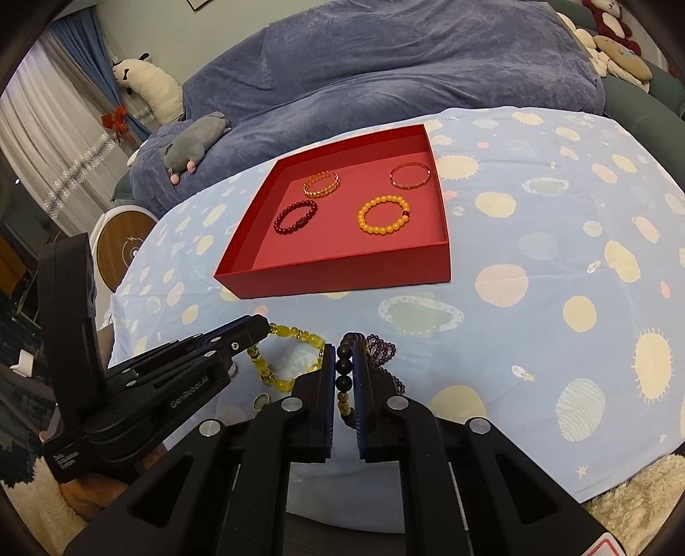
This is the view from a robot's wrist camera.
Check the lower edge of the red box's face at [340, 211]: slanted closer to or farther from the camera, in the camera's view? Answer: closer to the camera
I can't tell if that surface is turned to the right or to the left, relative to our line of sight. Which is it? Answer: to the left
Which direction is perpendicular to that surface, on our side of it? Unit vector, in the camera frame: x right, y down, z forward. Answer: x=-0.35, y=-0.56, z=-0.75
